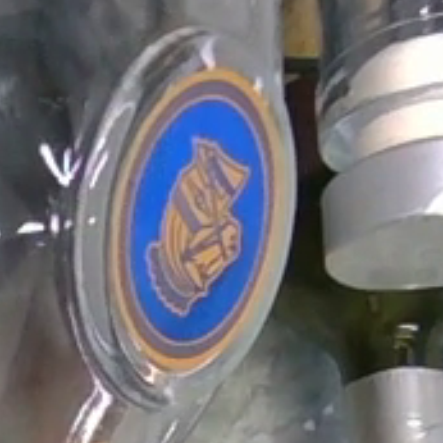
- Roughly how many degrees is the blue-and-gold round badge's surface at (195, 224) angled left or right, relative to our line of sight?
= right by 37°
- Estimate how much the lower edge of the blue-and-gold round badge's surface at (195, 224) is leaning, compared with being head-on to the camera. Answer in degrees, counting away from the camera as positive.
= -7
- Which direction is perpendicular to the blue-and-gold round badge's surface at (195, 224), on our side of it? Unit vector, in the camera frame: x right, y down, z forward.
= [0.62, -0.09, -0.78]
